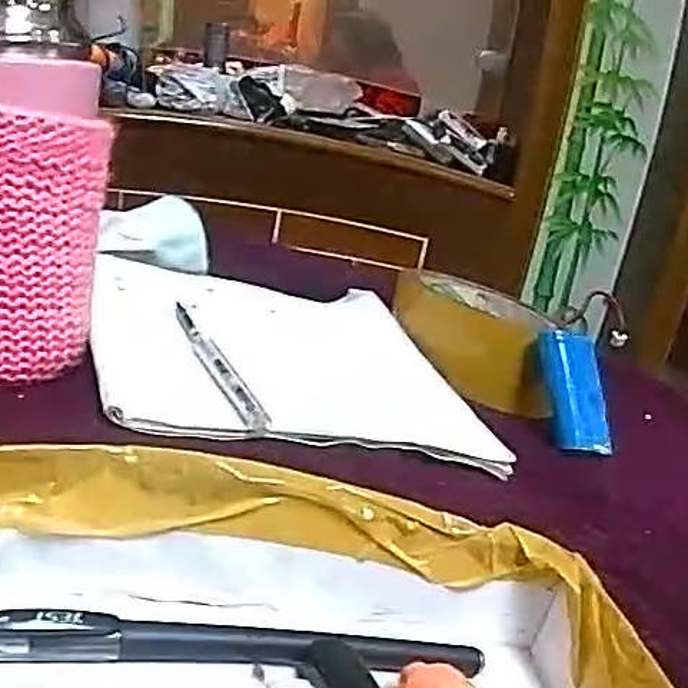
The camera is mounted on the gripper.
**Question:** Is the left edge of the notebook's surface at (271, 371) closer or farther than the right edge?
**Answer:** closer

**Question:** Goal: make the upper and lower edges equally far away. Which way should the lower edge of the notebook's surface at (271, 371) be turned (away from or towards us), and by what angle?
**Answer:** turn it away from us by 67°

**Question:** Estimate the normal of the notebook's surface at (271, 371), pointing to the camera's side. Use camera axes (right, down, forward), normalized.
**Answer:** x=0.28, y=-0.90, z=-0.33

